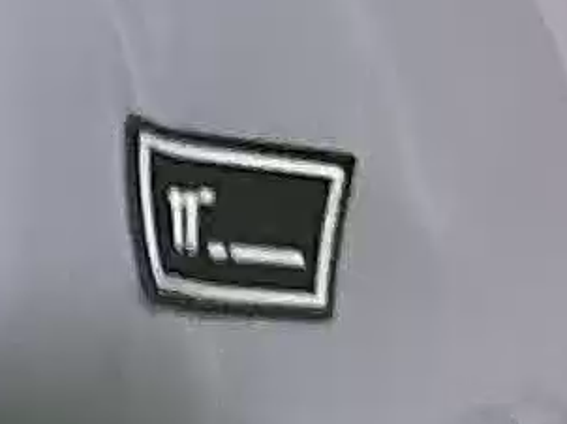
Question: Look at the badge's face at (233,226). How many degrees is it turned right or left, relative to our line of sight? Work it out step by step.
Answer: Normal (right, down, forward): (0.59, -0.25, -0.76)
Result: 35 degrees right

